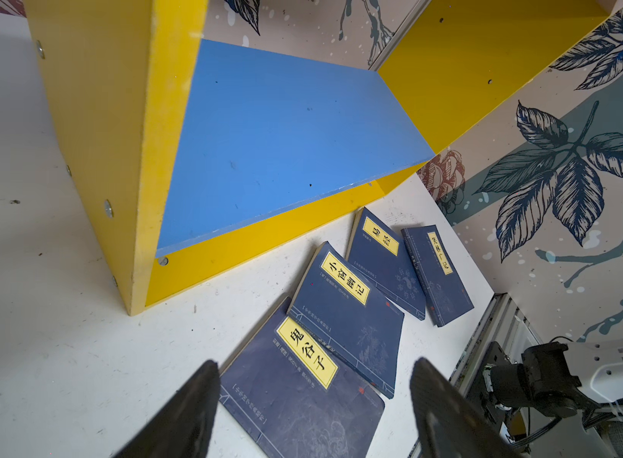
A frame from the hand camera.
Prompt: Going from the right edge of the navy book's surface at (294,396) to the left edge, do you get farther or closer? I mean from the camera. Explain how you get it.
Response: Normal (right, down, forward): x=0.49, y=-0.46, z=-0.74
Result: Closer

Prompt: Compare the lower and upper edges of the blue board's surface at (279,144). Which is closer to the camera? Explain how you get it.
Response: Normal (right, down, forward): x=0.52, y=-0.45, z=-0.73
Result: The lower edge

